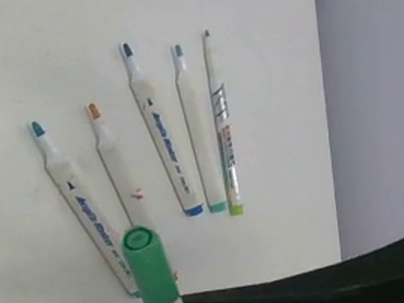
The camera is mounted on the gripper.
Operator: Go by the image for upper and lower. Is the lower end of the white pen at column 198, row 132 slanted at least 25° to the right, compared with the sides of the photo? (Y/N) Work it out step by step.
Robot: Ends: lower column 220, row 211; upper column 173, row 46
Result: N
